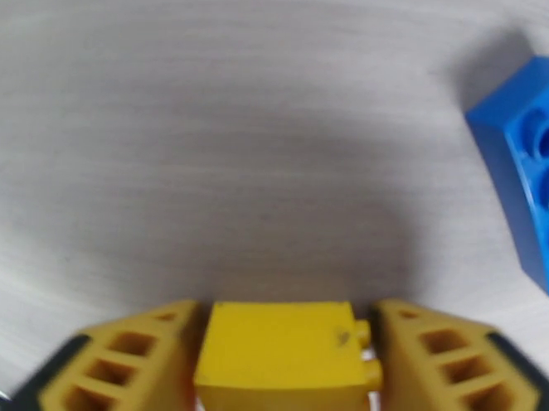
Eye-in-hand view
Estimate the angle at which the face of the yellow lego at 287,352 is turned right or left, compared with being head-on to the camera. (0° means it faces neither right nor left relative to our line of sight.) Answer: 2° left.
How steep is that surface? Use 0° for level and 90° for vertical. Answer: 88°.
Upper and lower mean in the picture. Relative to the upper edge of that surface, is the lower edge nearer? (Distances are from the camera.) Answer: Yes.
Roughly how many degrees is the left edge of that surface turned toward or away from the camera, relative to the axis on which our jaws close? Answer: 2° away.
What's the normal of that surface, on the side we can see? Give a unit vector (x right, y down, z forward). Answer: x=-0.04, y=-0.94, z=-0.35
